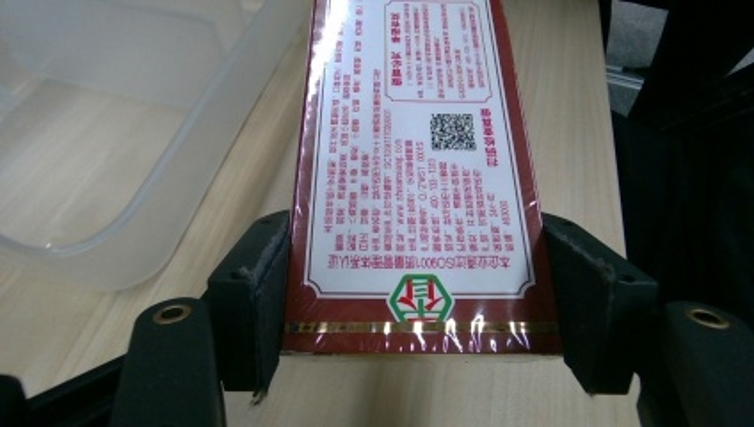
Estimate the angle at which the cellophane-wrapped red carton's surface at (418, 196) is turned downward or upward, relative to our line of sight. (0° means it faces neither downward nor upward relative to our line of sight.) 25 degrees upward
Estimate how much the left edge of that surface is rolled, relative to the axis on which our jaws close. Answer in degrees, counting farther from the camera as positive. 0
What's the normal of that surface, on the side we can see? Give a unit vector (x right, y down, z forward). x=0.00, y=-0.39, z=-0.92
